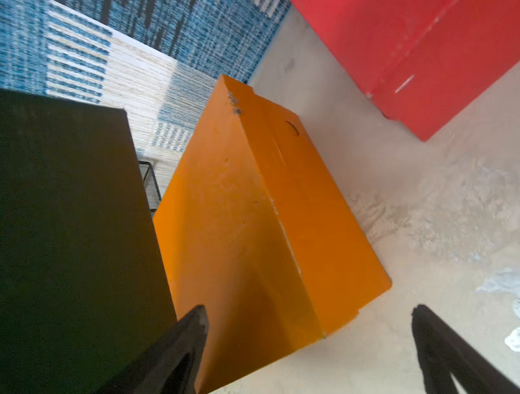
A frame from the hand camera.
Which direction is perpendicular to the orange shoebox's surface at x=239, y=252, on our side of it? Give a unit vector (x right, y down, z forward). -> [-0.80, -0.05, -0.60]
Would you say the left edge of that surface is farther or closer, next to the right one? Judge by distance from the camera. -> farther
